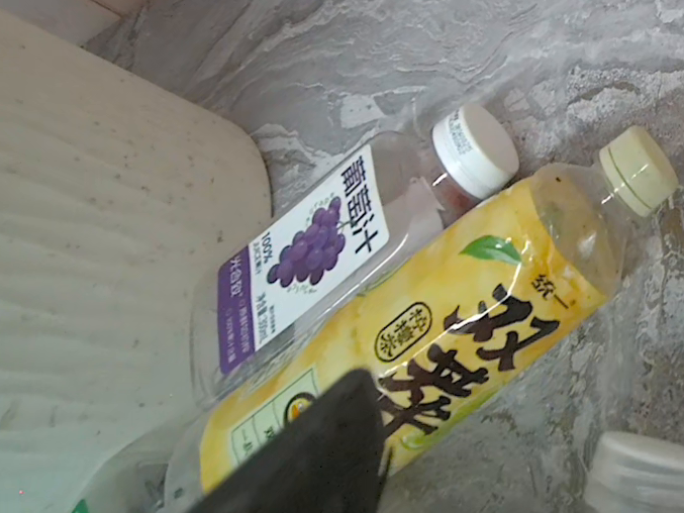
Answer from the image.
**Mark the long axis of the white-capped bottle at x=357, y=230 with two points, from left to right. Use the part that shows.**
x=174, y=367 and x=500, y=122

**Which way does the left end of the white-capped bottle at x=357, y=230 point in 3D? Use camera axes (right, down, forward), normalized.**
x=-0.68, y=0.50, z=0.54

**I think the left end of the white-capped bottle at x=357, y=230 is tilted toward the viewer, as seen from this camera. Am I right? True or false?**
false

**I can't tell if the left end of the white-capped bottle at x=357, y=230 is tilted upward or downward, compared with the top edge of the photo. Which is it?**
down

